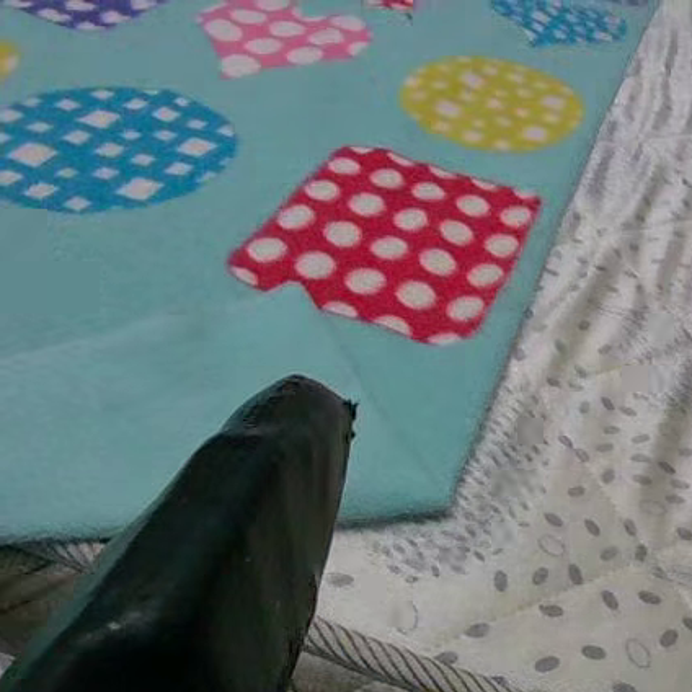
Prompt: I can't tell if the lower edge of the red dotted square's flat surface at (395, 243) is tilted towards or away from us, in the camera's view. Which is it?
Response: towards

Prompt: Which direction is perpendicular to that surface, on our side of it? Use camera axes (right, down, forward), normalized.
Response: [-0.04, -0.68, -0.73]

